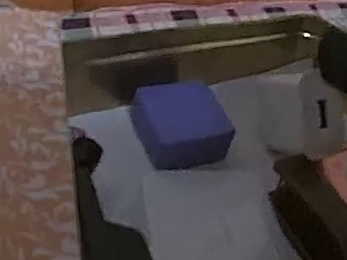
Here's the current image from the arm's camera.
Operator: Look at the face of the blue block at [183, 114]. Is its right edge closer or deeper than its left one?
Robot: Deeper.
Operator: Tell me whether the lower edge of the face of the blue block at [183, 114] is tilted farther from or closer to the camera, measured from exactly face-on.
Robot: Closer.
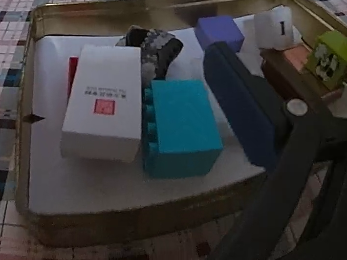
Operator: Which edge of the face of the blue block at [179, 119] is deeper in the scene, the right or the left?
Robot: Right.
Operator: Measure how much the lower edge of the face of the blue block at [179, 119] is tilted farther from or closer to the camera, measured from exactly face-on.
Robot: 40° closer.
